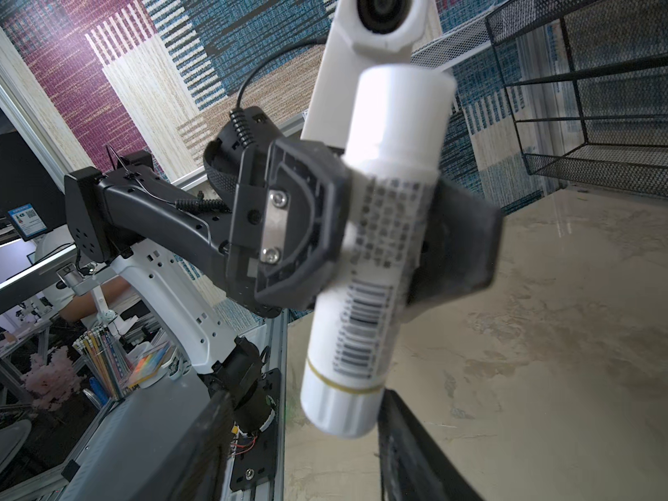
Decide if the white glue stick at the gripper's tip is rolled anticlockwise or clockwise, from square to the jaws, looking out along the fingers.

Clockwise

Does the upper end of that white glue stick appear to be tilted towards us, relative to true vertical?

No

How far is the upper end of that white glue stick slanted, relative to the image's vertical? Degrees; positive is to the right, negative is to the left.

13

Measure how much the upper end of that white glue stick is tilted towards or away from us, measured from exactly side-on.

Towards by 16 degrees

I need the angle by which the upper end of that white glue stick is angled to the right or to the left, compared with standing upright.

Right by 37 degrees

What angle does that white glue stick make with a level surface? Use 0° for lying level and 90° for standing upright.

53 degrees

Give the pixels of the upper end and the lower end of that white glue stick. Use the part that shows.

[417, 65] and [332, 434]

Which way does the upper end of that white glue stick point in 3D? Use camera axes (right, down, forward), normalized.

x=0.20, y=-0.96, z=-0.22

